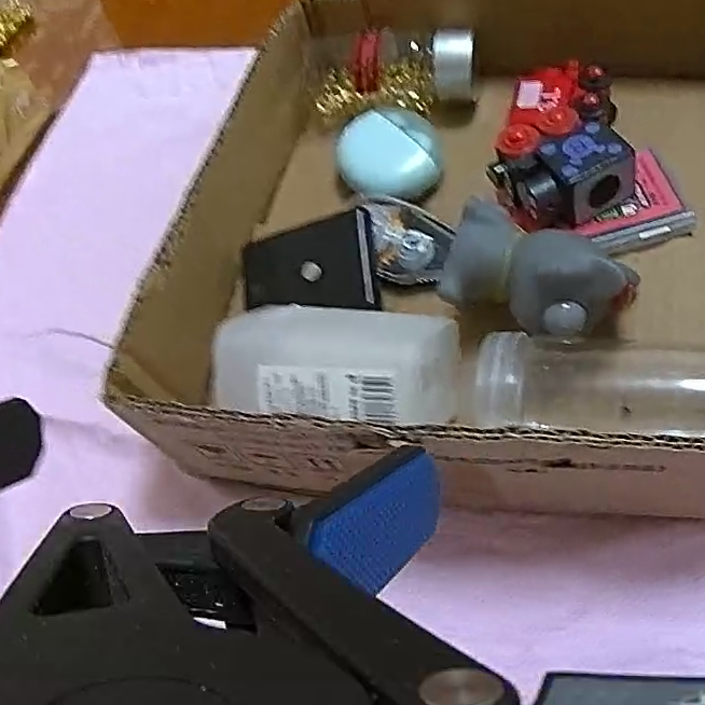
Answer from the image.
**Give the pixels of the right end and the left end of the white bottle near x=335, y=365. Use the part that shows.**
x=458, y=369 and x=213, y=360

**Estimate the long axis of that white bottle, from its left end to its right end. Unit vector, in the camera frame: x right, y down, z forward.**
(0.95, 0.02, -0.30)

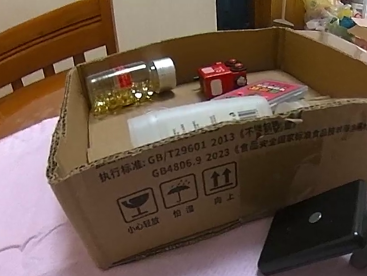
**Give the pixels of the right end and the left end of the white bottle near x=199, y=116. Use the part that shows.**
x=270, y=104 and x=129, y=134

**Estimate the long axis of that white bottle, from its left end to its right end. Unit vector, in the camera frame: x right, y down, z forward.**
(0.95, -0.23, 0.19)

